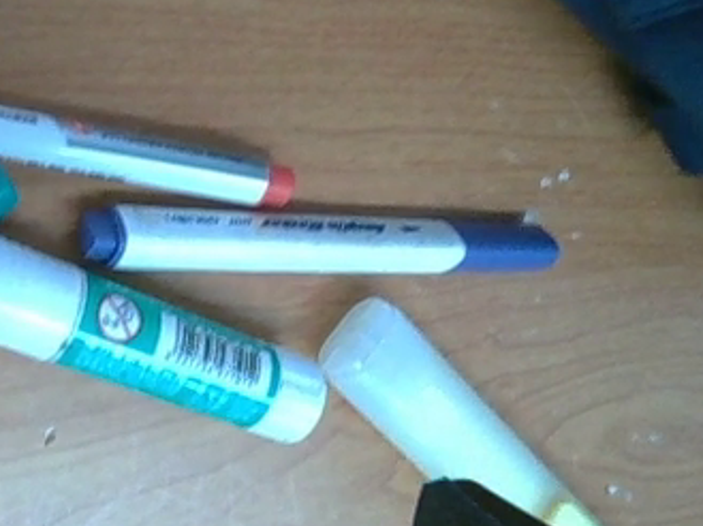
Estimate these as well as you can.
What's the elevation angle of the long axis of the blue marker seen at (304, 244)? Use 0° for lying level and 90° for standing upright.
0°
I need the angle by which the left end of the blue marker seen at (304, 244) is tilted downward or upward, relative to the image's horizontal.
1° up
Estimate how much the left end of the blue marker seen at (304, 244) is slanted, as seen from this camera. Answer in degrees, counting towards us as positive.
36
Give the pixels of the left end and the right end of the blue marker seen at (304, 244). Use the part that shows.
(79, 239) and (558, 249)
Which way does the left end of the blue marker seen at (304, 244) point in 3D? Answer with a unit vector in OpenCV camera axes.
[-0.81, -0.01, -0.59]
